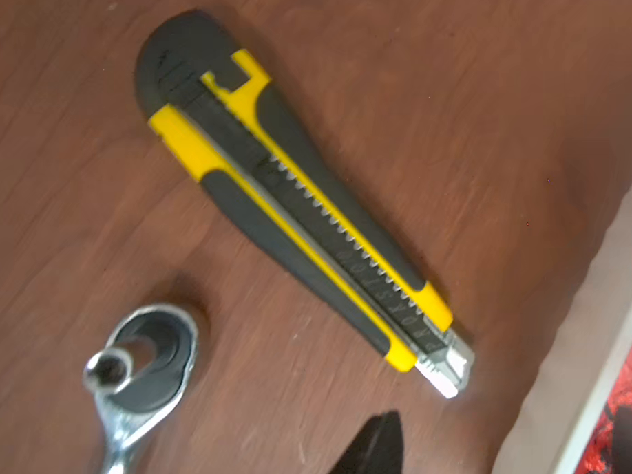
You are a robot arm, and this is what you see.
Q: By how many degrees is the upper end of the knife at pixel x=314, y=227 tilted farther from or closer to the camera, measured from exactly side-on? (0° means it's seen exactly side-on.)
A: closer by 3°
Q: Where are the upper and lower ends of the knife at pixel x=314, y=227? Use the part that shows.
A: x=137, y=38 and x=464, y=387
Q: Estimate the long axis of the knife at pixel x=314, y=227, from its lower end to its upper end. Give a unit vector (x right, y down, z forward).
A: (-0.68, -0.73, -0.06)
